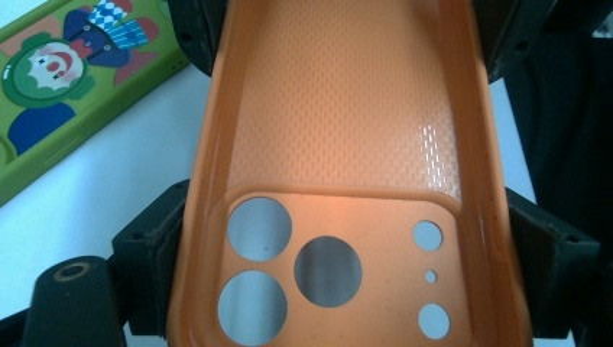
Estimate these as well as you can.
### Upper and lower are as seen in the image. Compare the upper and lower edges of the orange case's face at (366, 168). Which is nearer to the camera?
lower

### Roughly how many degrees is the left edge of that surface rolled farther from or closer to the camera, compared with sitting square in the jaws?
0 degrees

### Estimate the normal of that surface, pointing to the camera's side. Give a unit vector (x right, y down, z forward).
[0.01, -0.35, -0.94]

